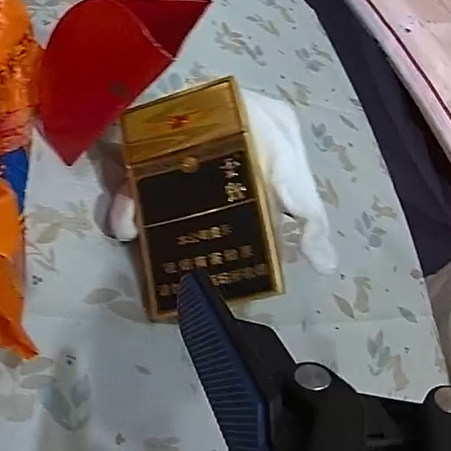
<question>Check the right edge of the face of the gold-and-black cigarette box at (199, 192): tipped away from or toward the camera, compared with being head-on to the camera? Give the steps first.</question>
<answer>Normal (right, down, forward): (-0.20, -0.03, -0.98)
Result: Toward the camera</answer>
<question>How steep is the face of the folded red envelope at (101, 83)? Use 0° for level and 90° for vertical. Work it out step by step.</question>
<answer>Normal (right, down, forward): (-0.44, 0.59, -0.67)
Up: (0.56, -0.44, -0.70)
Result: 88°</answer>
